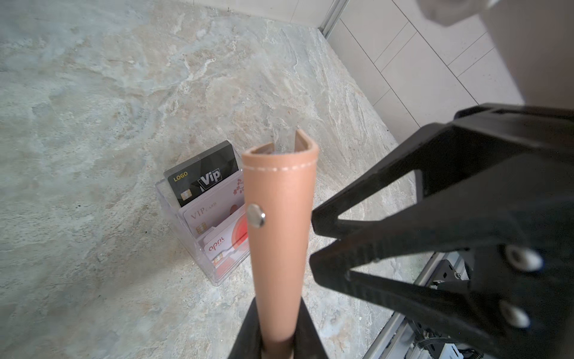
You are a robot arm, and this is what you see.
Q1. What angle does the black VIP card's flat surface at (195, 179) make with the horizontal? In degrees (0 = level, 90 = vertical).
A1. 39 degrees

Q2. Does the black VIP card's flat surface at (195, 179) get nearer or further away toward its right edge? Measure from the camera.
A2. further away

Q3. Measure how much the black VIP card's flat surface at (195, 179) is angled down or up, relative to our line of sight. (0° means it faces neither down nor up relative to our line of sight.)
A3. down by 9 degrees

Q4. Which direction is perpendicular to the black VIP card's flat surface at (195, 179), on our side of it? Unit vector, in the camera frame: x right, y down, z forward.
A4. [0.74, 0.15, -0.66]

